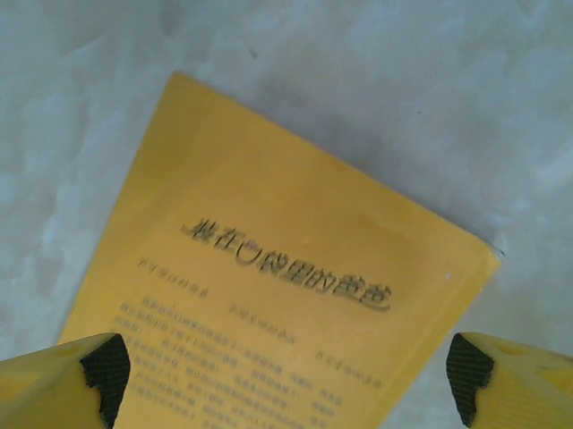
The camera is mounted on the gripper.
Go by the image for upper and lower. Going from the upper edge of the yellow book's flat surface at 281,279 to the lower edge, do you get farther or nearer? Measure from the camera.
Farther.
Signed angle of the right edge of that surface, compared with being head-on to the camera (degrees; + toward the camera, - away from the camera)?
5
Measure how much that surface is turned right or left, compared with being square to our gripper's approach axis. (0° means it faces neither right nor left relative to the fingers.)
4° left.
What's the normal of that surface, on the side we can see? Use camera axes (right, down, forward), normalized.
(-0.07, 0.20, -0.98)
